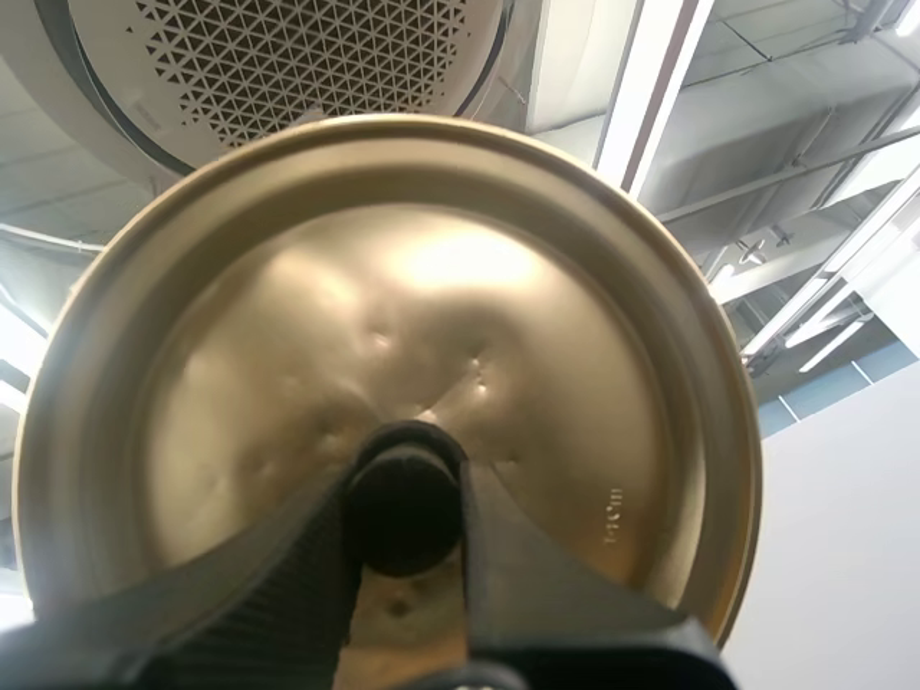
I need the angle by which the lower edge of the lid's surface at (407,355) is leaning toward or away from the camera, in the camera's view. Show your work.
Normal (right, down, forward): x=0.03, y=-0.06, z=-1.00
Result: Toward by 2°

